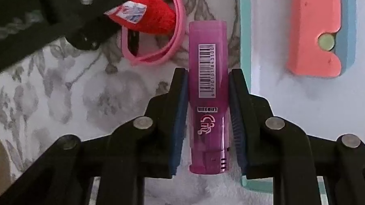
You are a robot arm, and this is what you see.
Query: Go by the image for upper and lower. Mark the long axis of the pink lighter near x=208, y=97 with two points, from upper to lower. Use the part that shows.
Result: x=207, y=20 and x=209, y=174
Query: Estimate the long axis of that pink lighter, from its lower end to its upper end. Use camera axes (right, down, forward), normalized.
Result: x=-0.01, y=-0.99, z=-0.12
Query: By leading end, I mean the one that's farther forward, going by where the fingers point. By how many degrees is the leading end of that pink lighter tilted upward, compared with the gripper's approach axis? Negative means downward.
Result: 61
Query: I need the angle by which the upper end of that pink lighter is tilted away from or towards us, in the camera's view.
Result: towards us by 6 degrees
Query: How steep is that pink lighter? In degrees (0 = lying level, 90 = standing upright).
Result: 5 degrees
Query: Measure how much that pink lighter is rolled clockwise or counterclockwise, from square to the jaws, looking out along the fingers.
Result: counterclockwise by 1 degree
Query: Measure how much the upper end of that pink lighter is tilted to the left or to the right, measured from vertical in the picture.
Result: to the left by 1 degree
